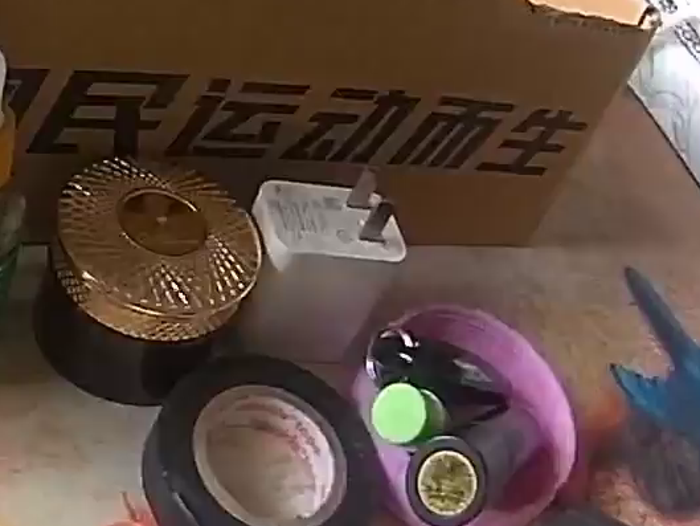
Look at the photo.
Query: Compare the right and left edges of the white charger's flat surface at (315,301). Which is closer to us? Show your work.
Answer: Normal (right, down, forward): x=0.28, y=0.73, z=-0.62
Result: Left.
